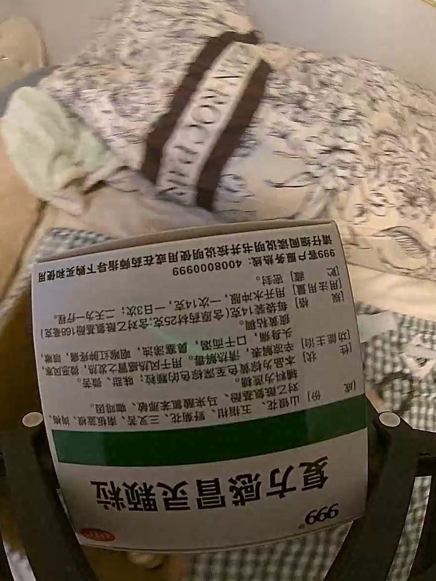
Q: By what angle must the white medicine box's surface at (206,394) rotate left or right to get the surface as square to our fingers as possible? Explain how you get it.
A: Normal (right, down, forward): x=0.03, y=-0.21, z=-0.98
Fingers: x=-0.03, y=-0.30, z=0.95
Result: Turn it 1° right.
